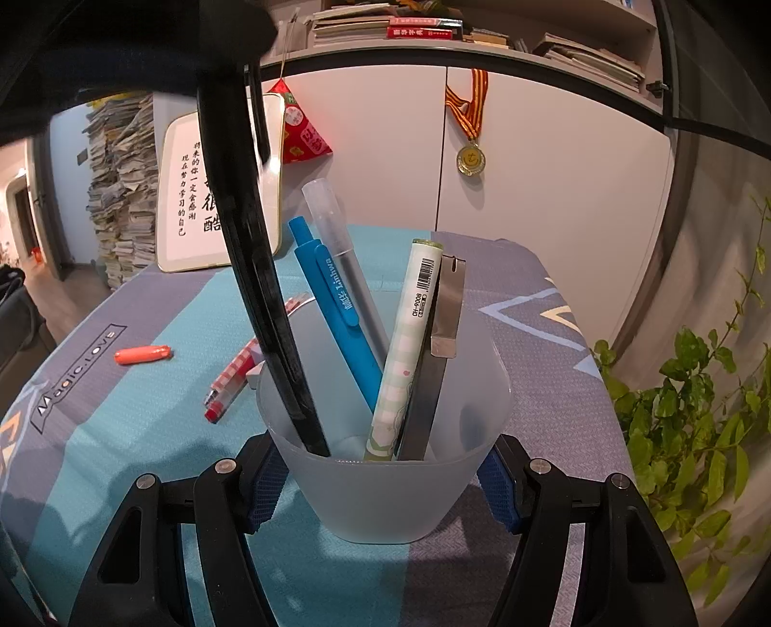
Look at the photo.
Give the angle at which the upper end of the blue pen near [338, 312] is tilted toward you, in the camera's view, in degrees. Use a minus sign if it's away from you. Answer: 6
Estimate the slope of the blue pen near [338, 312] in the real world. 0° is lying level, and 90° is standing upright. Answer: 56 degrees.
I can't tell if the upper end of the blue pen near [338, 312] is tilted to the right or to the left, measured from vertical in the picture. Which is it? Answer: Left.
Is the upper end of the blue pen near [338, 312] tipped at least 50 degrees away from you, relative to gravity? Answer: No.
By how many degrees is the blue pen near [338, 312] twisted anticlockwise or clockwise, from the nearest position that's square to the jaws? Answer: 23 degrees anticlockwise.
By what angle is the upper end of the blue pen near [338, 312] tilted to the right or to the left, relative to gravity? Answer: 22 degrees left.
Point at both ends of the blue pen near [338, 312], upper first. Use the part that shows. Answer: [297, 217] and [382, 407]
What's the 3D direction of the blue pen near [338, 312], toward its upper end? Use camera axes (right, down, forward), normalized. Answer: (-0.38, -0.91, -0.16)
